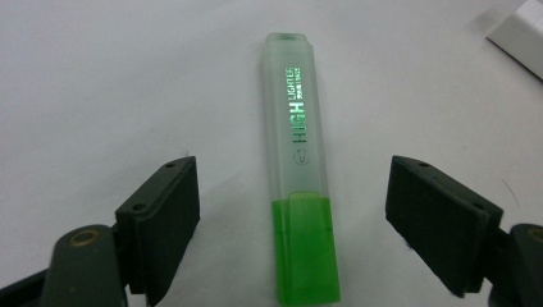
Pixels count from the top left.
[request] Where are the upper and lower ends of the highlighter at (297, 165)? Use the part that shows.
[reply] (287, 31) and (307, 305)
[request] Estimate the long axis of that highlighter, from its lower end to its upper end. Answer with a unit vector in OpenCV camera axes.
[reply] [-0.05, -0.96, 0.29]
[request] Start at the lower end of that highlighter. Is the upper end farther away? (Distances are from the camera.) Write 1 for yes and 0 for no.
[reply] 1
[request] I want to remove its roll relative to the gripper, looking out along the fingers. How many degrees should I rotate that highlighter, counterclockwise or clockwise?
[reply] Turn it 3° clockwise
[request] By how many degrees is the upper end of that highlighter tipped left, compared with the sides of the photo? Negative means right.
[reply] 4
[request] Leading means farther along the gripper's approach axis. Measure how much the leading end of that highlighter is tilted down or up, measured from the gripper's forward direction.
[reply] 56° up
